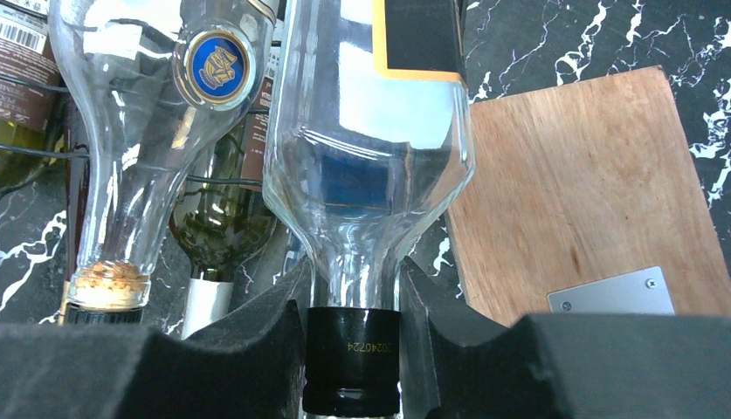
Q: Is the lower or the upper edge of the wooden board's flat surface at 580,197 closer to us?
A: lower
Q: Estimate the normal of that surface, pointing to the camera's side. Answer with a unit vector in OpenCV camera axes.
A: x=0.04, y=-0.12, z=-0.99
